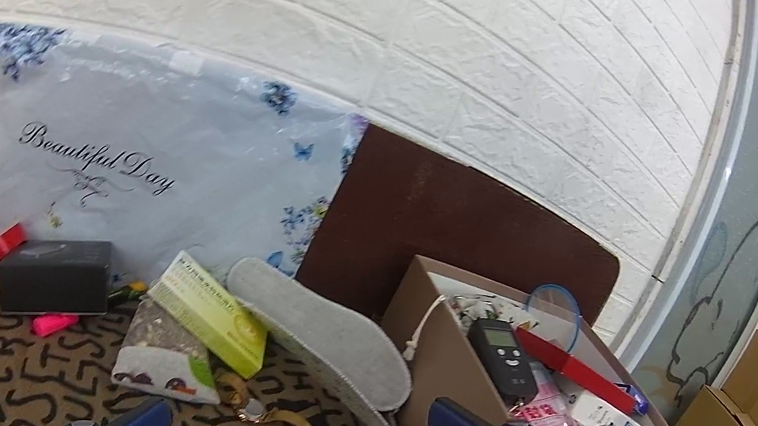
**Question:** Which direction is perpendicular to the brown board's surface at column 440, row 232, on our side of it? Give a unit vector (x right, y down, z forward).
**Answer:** (0.31, 0.28, -0.91)

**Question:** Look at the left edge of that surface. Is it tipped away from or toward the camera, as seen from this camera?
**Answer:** Toward

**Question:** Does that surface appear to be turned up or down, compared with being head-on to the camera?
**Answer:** Down

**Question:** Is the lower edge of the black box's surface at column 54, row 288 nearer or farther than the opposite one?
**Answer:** Farther

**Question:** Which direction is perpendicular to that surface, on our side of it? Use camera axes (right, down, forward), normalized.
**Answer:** (0.52, 0.18, -0.83)

